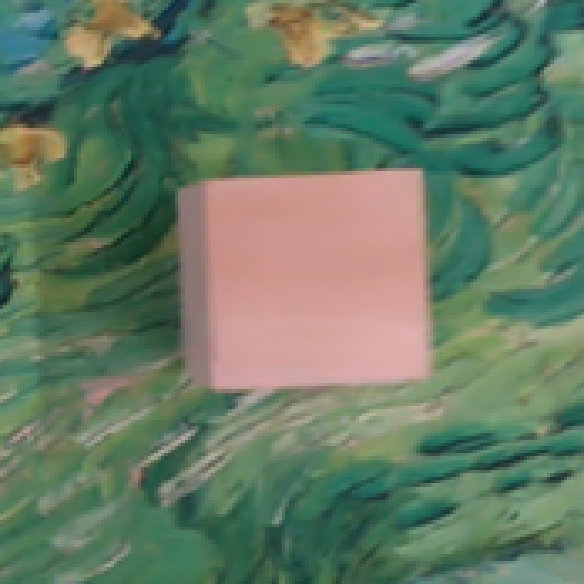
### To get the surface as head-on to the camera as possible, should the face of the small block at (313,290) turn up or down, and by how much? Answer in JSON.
{"turn": "up", "degrees": 2}

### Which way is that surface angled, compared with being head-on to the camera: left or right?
Right

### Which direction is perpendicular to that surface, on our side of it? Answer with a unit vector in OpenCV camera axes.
[0.21, 0.03, -0.98]

